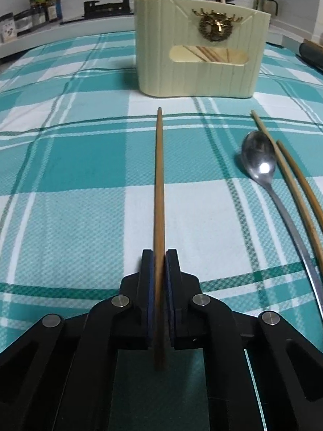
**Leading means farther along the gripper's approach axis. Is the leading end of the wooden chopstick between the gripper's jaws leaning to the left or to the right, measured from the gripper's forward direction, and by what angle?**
right by 1 degree

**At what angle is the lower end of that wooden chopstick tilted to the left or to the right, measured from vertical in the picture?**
0 degrees

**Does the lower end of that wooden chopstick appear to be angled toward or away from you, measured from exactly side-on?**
toward

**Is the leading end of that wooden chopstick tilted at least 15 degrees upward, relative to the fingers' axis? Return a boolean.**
true

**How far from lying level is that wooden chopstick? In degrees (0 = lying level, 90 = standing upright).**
2 degrees

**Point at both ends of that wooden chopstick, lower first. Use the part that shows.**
x=158, y=370 and x=159, y=107

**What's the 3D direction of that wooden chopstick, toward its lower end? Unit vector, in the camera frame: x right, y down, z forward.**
[0.01, 0.82, -0.58]

